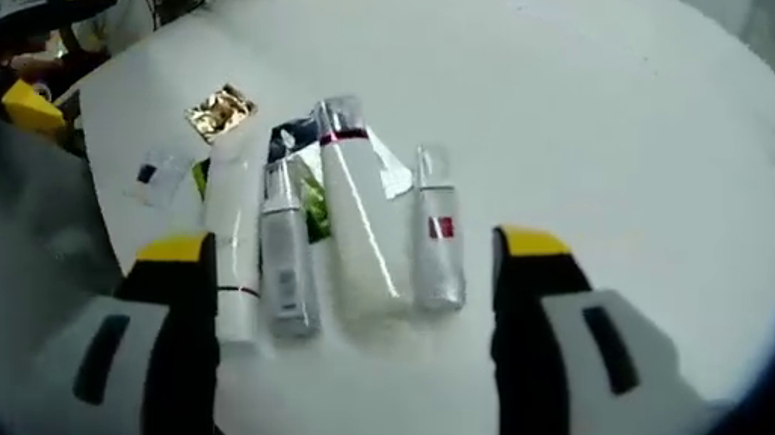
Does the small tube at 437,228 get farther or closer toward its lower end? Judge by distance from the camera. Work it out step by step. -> Ends: lower 439,311; upper 431,144
Axis, upper to lower (right, down, forward): x=-0.04, y=0.87, z=-0.49
Result: closer
